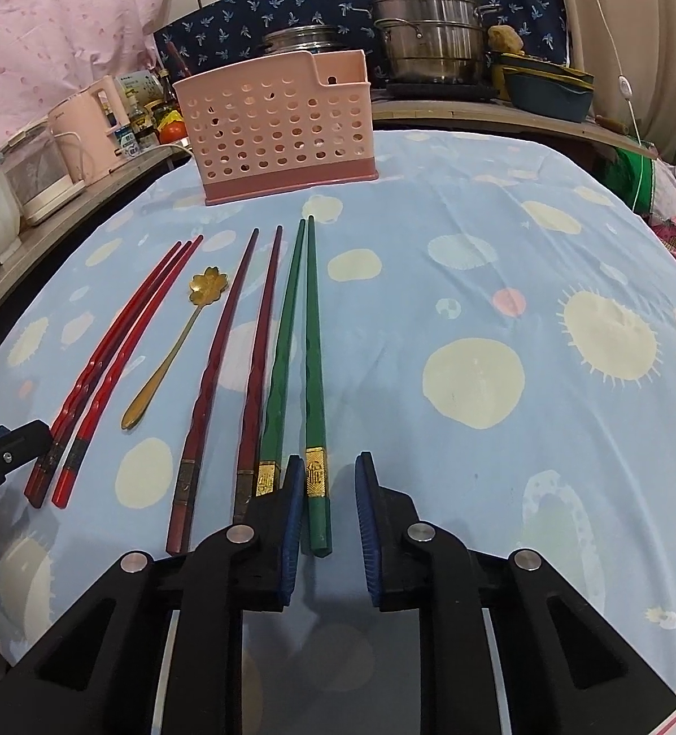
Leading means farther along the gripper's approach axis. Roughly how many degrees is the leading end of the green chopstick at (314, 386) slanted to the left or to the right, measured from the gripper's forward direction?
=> To the left by 4 degrees
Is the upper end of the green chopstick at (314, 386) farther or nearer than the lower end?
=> Farther
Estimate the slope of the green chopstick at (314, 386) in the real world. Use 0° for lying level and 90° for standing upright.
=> 1 degree
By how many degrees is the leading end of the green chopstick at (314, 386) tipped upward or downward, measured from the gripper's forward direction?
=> Upward by 35 degrees
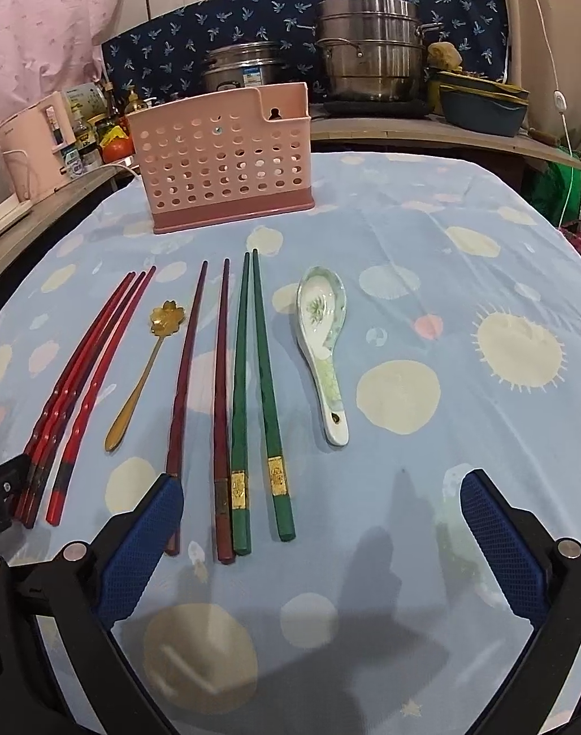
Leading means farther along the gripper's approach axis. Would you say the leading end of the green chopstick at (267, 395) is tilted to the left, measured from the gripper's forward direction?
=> Yes
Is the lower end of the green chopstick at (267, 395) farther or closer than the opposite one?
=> Closer
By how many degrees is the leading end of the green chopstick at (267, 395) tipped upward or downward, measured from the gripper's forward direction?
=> Upward by 34 degrees
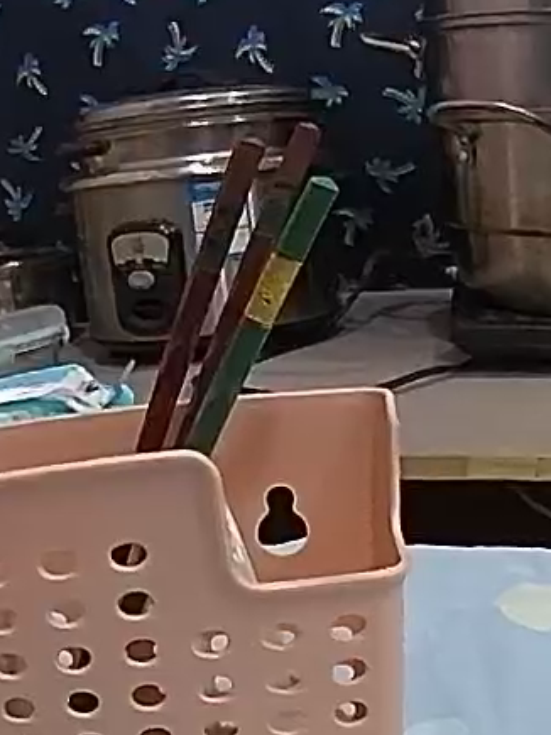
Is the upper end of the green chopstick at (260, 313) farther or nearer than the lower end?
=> Nearer
